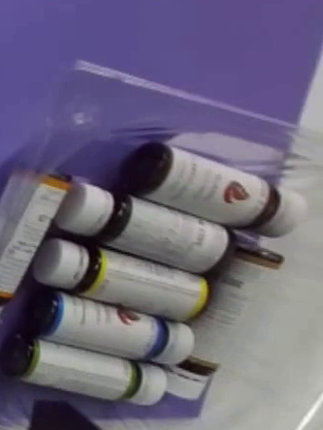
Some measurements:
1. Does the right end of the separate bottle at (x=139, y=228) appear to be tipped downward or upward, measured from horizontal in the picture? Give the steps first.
Ends: right (x=223, y=257); left (x=62, y=202)
Result: Down
